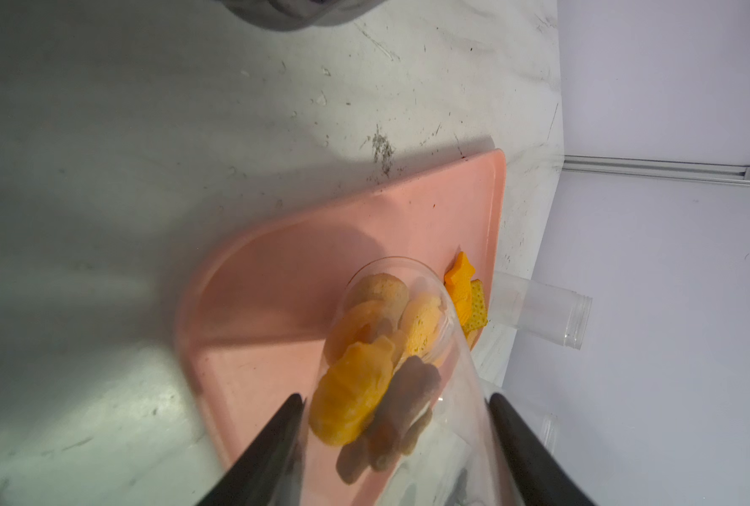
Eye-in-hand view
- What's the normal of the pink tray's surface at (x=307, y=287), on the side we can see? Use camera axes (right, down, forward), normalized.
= [0.76, 0.24, -0.61]
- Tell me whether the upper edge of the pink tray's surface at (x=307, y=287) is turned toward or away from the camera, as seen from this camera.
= Toward
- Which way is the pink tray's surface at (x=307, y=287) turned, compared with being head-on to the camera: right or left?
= Right
